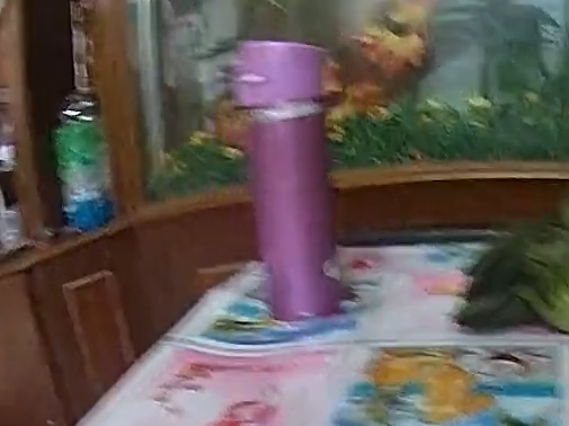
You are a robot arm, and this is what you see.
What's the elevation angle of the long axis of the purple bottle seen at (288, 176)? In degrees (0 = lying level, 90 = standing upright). 89°
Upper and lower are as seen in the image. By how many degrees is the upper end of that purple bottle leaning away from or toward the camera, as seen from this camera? 8° toward the camera
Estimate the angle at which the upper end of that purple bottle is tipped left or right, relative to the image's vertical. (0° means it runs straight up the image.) 5° left
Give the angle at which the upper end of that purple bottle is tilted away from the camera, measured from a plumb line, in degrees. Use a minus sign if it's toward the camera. -1
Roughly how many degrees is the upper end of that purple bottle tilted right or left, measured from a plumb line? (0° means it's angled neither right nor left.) 1° left
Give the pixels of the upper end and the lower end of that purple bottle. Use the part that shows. (279, 34) and (305, 321)
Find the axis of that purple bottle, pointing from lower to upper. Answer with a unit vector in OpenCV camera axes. (-0.15, -0.97, -0.19)
